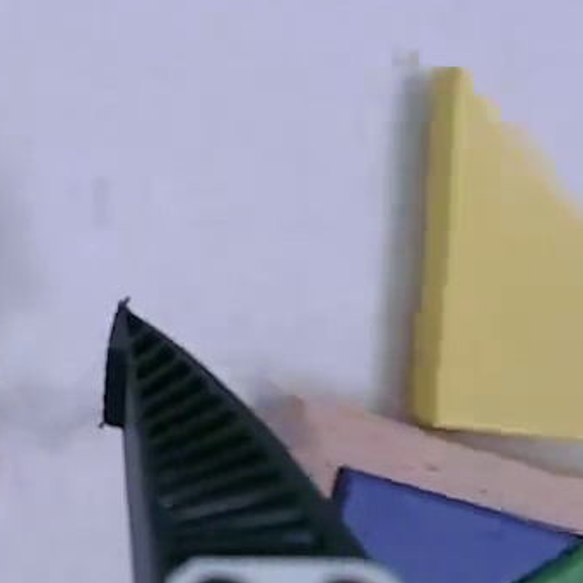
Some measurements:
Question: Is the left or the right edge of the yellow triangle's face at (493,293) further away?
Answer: right

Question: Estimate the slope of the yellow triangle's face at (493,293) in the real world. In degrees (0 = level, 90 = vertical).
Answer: 6°

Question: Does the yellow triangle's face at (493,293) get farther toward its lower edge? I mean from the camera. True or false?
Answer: true

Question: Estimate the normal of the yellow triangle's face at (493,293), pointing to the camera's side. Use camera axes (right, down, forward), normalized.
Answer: [0.43, 0.12, -0.89]

